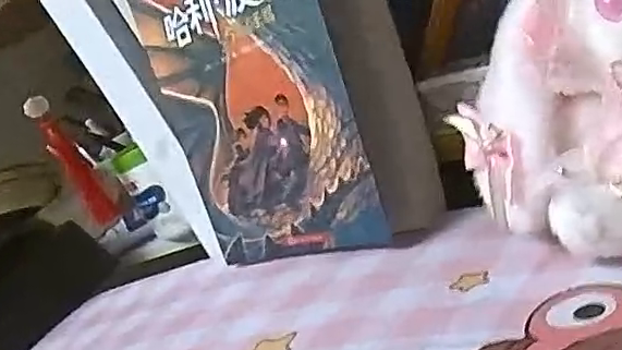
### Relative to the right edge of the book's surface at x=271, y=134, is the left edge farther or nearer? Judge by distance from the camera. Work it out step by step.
Normal (right, down, forward): (-0.71, 0.26, -0.65)
Result: farther

